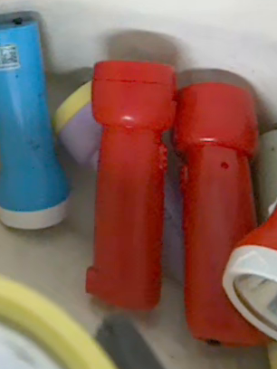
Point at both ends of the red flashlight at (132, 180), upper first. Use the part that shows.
(140, 61) and (123, 308)
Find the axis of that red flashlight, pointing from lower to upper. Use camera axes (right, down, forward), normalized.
(0.11, -0.99, -0.11)
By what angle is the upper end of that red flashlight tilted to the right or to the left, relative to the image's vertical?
4 deg right
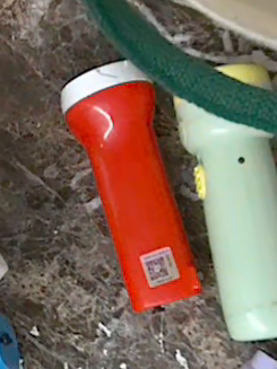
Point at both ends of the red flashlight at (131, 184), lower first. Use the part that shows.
(168, 303) and (95, 68)
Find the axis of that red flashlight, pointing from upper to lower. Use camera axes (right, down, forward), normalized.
(0.30, 0.94, -0.12)
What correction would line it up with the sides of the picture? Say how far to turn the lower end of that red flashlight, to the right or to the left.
Turn it 17 deg left
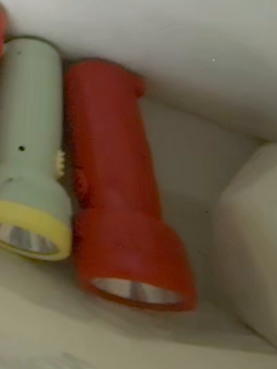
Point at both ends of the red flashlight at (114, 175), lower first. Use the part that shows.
(142, 307) and (91, 61)
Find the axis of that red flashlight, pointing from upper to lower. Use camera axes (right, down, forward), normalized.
(0.07, 0.90, -0.43)
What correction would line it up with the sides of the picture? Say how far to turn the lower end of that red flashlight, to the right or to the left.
Turn it 12 deg left
